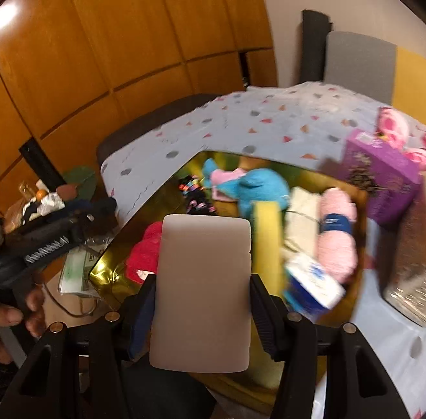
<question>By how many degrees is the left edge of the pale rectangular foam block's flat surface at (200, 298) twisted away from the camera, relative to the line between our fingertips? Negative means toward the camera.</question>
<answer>1</answer>
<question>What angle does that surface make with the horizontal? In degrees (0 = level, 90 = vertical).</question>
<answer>20°</answer>
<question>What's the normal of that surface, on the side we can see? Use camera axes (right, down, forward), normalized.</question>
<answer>x=0.03, y=-0.46, z=-0.89</answer>
